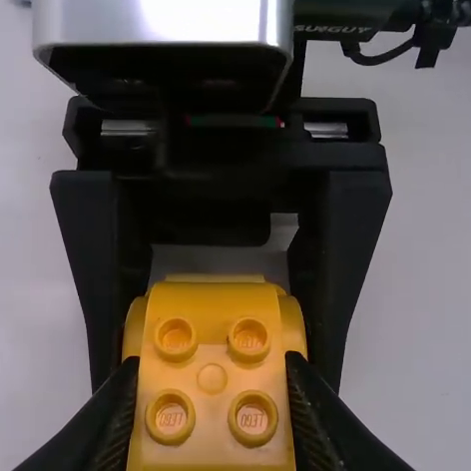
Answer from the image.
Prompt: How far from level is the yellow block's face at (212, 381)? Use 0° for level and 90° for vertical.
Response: 6°

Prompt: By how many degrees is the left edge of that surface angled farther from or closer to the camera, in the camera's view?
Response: 2° closer to the camera

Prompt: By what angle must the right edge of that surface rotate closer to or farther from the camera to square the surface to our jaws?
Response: turn it 3° closer to the camera

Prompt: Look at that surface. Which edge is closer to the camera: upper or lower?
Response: the lower edge

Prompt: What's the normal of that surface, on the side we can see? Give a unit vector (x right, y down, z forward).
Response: x=0.08, y=-0.54, z=-0.84

